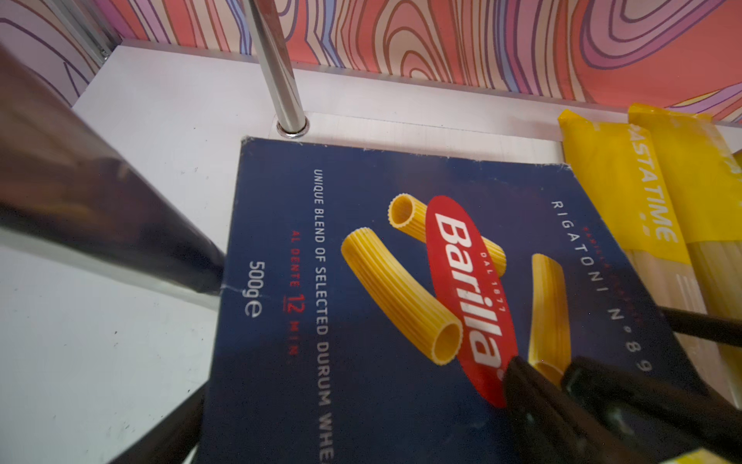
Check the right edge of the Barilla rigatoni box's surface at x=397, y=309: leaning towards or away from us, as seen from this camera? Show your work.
Normal (right, down, forward): x=0.25, y=-0.53, z=-0.81
Result: away
